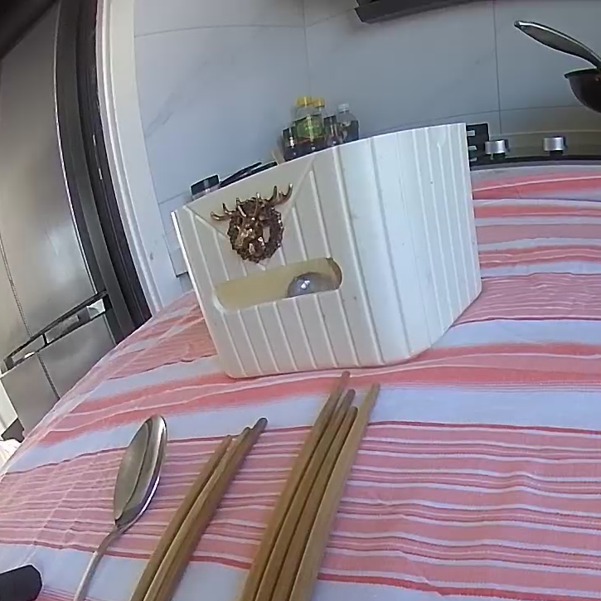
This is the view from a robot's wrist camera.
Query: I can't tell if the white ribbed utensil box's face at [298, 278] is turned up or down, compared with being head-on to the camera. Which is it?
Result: down
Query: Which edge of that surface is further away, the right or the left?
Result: the left edge
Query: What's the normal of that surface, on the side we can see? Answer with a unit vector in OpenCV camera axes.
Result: x=-0.55, y=0.39, z=-0.74
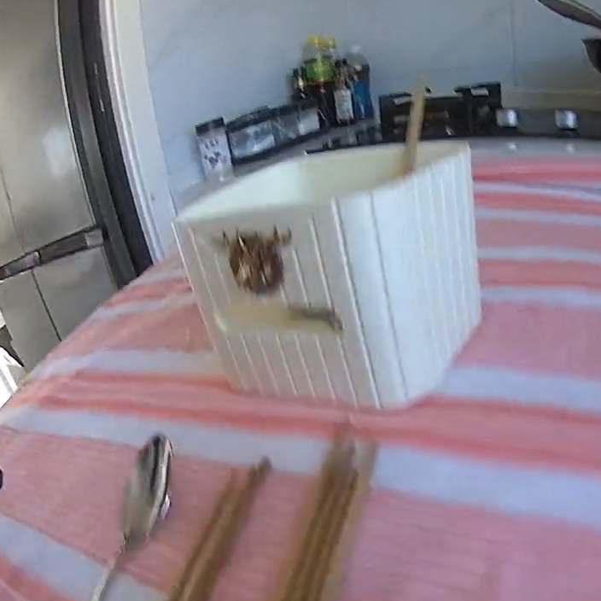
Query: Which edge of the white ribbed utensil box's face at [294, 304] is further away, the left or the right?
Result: the left edge
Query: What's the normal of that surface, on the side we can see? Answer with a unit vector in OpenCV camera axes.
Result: x=-0.57, y=0.47, z=-0.67
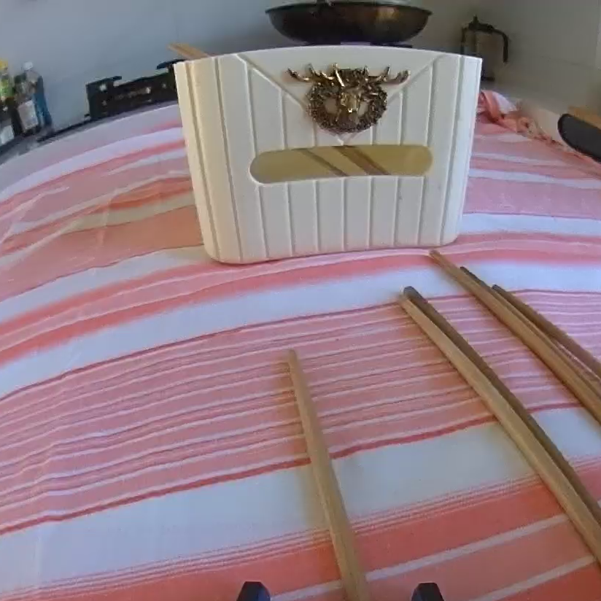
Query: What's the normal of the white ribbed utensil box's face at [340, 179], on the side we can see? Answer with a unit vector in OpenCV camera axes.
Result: x=0.13, y=0.53, z=-0.84
